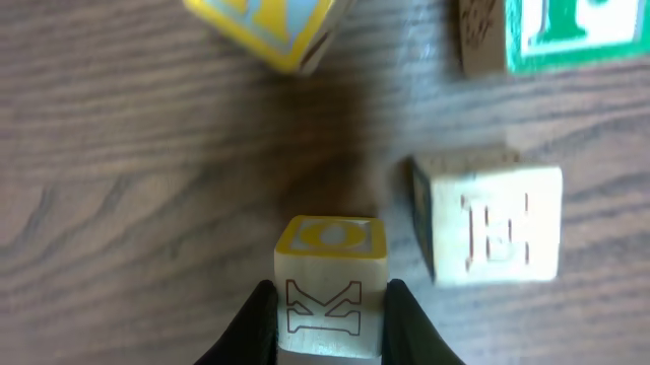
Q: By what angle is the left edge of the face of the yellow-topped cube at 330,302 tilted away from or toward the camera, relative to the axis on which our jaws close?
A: away by 8 degrees
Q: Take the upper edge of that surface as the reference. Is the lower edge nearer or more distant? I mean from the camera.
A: more distant
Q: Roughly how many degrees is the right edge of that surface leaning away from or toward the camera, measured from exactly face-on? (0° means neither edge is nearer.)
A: toward by 9 degrees
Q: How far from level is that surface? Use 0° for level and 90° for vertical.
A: 5 degrees
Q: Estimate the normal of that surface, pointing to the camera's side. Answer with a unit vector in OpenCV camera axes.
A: [-0.14, 0.21, -0.97]
